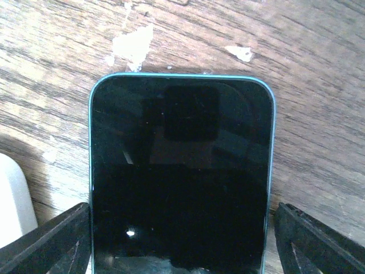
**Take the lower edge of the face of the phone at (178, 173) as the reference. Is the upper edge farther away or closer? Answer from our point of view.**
closer

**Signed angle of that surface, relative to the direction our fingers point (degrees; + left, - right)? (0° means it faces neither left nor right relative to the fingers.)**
-2

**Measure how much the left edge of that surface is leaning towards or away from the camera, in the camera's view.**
0°

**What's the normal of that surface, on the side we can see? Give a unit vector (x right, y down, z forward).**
[0.02, 0.09, -1.00]

